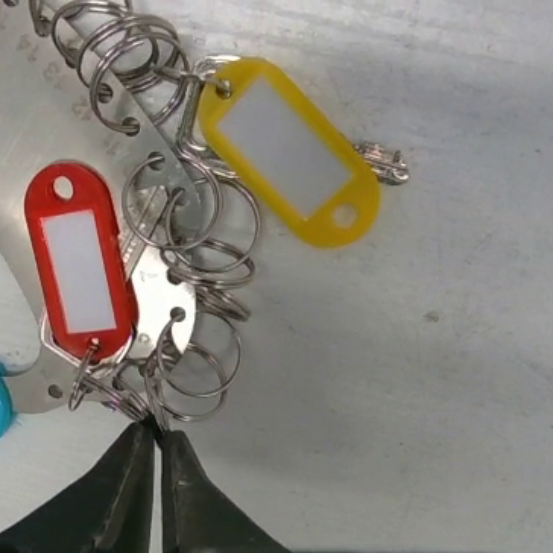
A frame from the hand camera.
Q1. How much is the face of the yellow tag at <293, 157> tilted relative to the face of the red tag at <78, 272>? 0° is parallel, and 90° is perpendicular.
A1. 2°

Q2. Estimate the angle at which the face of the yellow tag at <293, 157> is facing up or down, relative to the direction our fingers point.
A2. 28° up

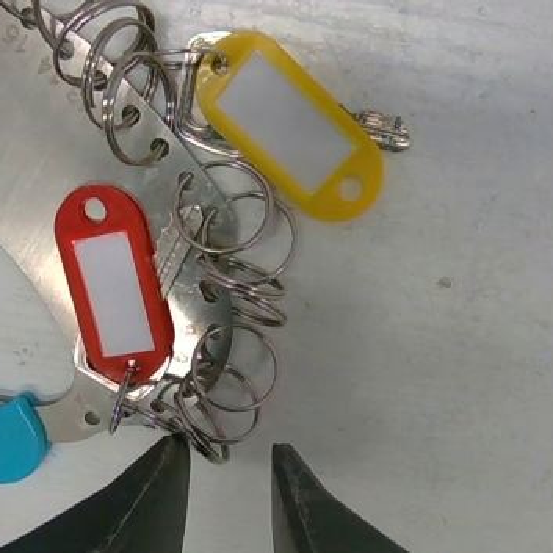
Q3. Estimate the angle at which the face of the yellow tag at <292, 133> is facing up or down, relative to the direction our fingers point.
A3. 27° up

